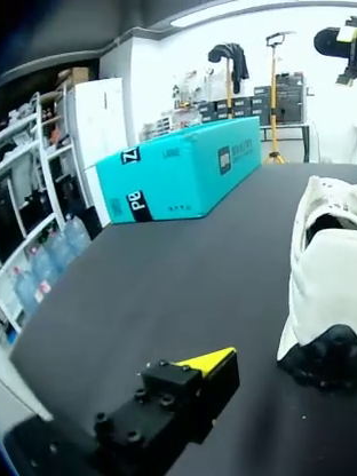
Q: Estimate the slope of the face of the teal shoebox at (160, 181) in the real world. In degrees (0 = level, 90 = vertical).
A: 89 degrees
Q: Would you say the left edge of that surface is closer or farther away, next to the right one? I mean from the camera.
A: farther away
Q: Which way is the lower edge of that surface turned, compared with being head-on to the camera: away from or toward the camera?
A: away from the camera
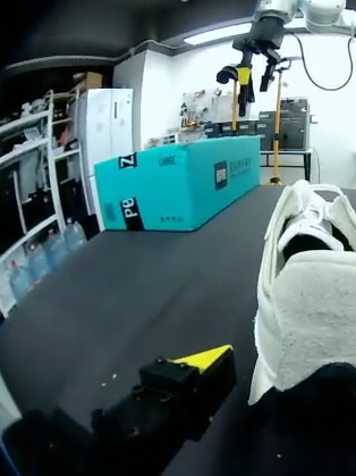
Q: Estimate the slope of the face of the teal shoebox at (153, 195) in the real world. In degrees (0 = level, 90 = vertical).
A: 89 degrees
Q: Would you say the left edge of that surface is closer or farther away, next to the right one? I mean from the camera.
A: farther away
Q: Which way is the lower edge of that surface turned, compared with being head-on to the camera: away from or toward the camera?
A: away from the camera
